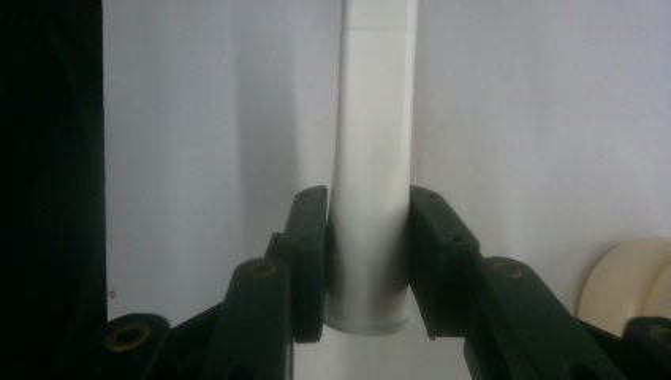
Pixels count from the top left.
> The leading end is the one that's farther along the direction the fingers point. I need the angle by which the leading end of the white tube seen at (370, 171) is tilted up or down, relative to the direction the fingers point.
up by 72 degrees
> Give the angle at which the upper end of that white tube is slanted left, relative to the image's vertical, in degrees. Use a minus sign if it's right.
-4
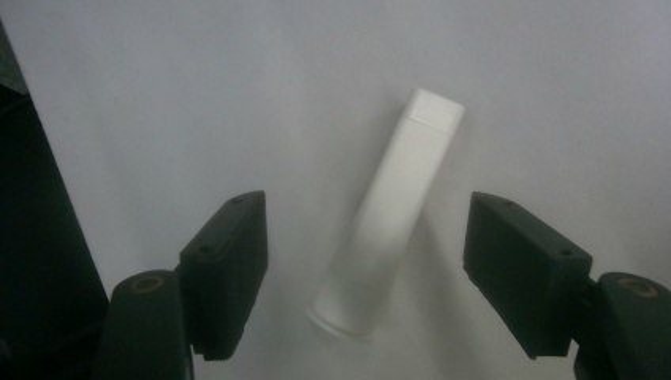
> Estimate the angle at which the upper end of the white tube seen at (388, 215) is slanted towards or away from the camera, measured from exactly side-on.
away from the camera by 2 degrees
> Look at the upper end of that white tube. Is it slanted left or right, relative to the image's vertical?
right
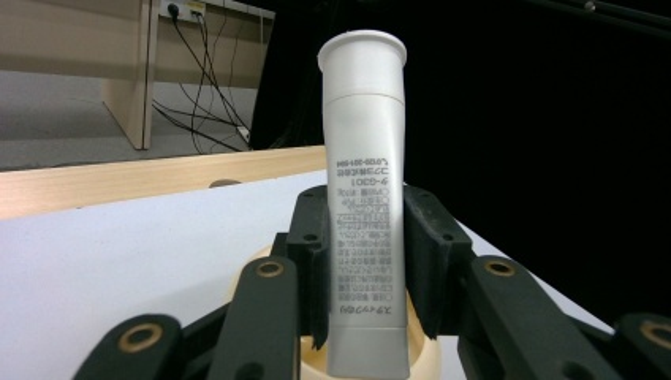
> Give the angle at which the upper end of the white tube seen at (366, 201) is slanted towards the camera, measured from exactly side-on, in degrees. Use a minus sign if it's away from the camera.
-11
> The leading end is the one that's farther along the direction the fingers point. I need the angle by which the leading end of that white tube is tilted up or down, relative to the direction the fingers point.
up by 62 degrees
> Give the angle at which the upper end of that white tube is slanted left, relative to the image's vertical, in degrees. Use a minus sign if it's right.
1
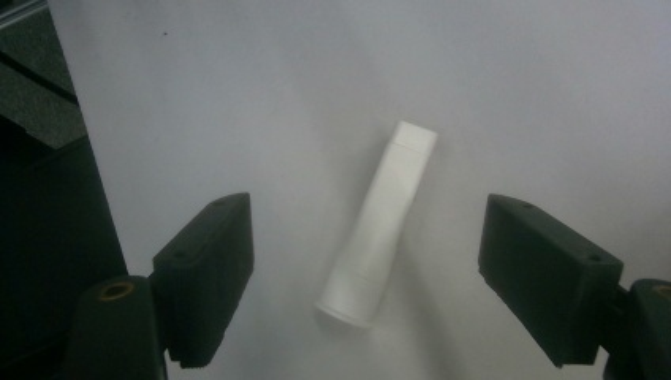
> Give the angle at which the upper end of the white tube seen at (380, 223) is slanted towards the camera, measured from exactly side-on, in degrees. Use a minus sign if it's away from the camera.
-9
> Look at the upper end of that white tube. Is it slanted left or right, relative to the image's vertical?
right
